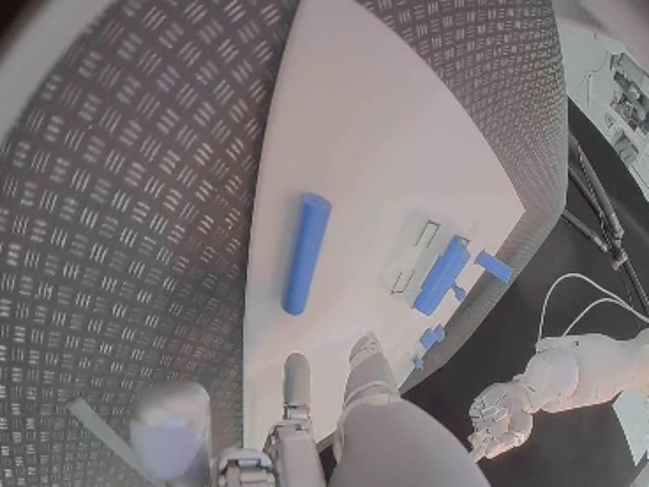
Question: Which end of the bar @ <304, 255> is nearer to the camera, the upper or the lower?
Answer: The upper end.

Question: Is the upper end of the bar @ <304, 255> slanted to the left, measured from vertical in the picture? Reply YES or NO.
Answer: NO

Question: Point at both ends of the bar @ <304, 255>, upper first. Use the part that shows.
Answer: <318, 195> and <292, 314>

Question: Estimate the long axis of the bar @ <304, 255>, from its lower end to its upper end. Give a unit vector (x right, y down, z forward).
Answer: (0.27, -0.87, -0.42)

